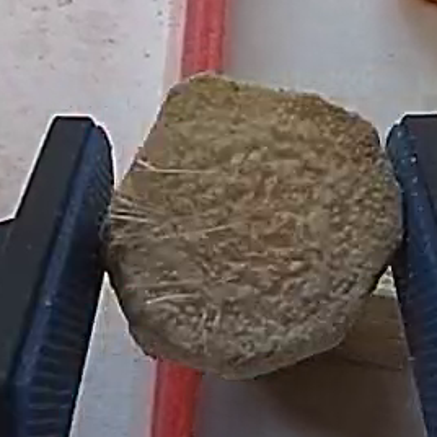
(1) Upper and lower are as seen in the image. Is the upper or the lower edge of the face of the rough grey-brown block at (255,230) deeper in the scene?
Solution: upper
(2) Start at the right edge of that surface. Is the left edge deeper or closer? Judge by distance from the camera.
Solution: closer
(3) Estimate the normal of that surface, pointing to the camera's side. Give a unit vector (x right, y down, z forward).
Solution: (0.20, -0.25, -0.95)
